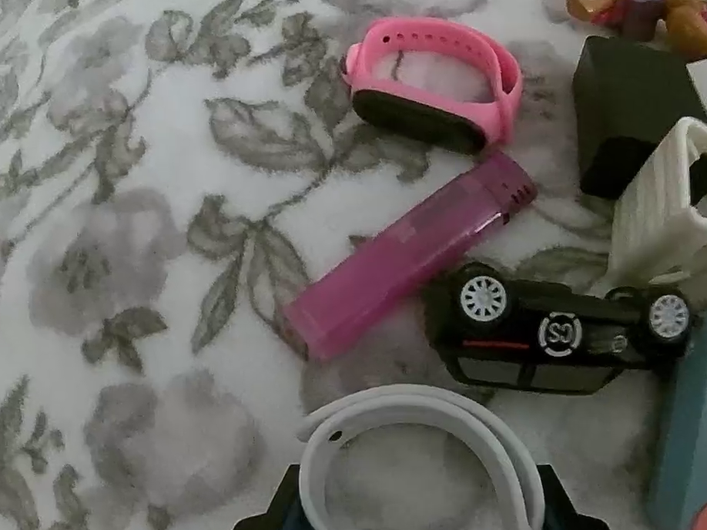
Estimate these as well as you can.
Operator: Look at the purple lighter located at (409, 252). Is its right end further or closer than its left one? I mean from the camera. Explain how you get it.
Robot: Ends: right (520, 166); left (301, 343)
Axis, left to right (right, down, forward): x=0.77, y=-0.63, z=0.09
Result: Further.
